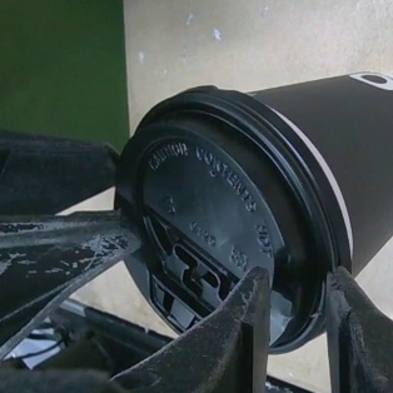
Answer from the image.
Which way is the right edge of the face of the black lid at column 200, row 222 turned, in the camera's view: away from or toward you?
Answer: Toward me
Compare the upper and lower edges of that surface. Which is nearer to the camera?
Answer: The upper edge
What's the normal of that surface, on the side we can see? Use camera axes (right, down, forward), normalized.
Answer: (-0.69, 0.27, -0.67)
